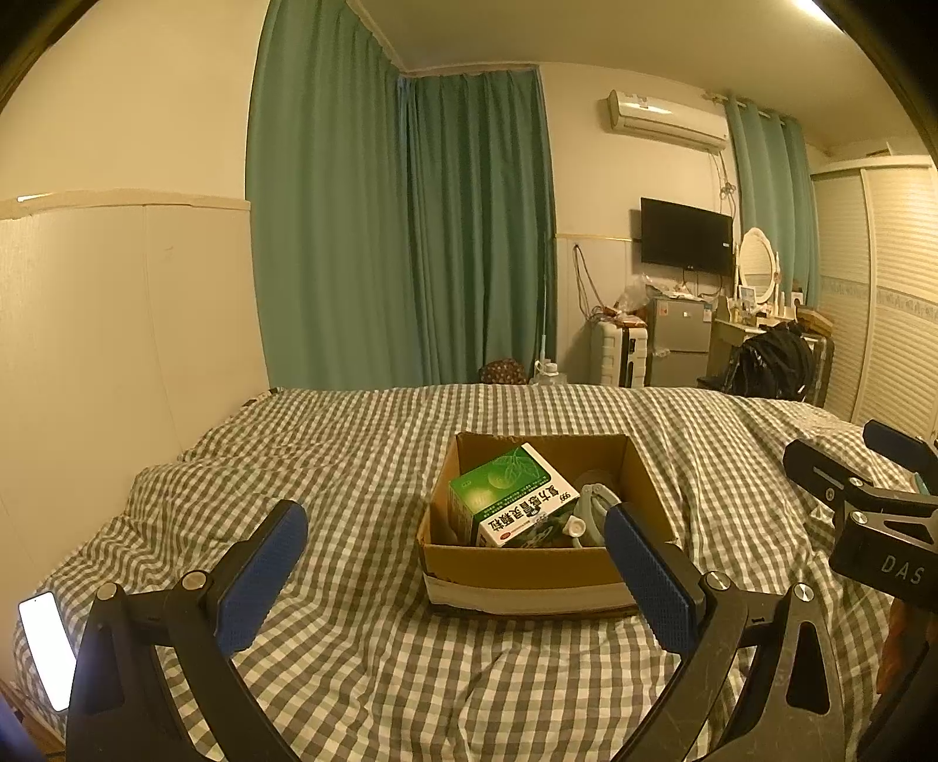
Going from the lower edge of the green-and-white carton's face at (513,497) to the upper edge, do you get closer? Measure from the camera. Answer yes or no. No.
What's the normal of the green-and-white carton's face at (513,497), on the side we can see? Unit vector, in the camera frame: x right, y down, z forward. x=0.02, y=-0.80, z=-0.60
